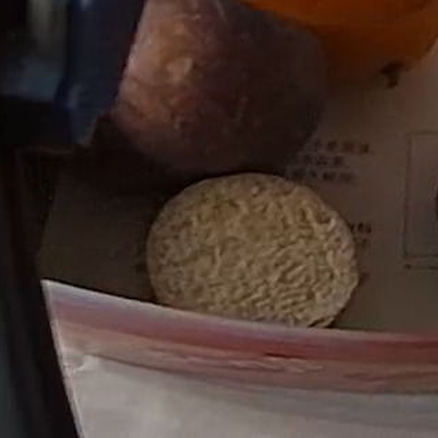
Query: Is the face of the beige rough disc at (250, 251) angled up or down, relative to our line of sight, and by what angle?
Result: up by 18 deg
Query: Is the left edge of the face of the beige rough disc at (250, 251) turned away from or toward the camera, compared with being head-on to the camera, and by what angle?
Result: toward the camera by 2 deg
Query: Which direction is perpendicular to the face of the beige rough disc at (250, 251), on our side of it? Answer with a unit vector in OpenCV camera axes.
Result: (0.01, -0.34, -0.94)
